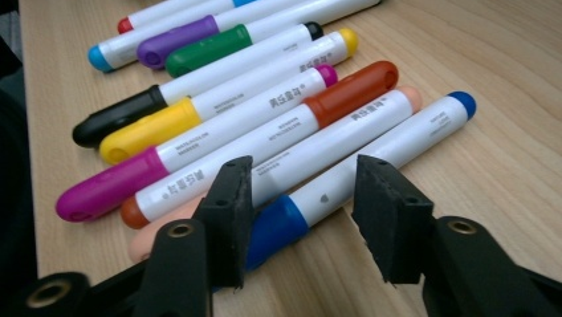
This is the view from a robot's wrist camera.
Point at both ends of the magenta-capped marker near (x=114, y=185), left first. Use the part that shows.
(x=60, y=216) and (x=161, y=159)
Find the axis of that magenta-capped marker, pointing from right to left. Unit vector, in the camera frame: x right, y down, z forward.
(-0.85, 0.51, -0.12)
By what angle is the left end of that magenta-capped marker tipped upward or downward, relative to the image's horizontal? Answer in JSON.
{"direction": "down", "degrees": 30}
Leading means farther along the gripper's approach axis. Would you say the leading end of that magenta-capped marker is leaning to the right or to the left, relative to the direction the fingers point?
right
